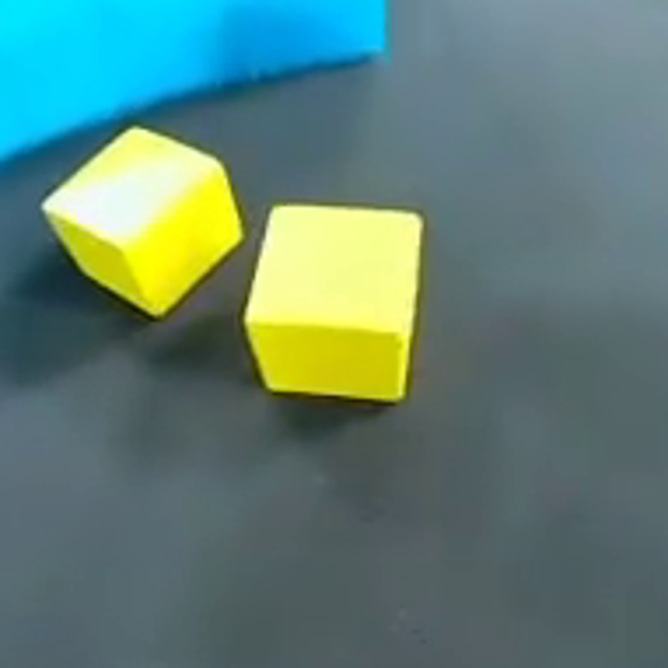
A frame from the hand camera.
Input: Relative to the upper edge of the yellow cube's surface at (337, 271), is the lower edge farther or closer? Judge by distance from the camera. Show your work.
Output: Normal (right, down, forward): [-0.05, -0.50, -0.86]
Result: closer
